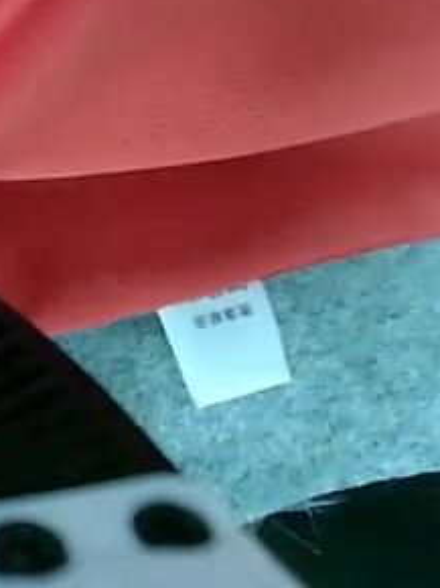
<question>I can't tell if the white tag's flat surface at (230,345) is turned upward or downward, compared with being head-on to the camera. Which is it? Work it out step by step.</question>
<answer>Normal (right, down, forward): (0.36, 0.72, -0.59)
Result: downward</answer>
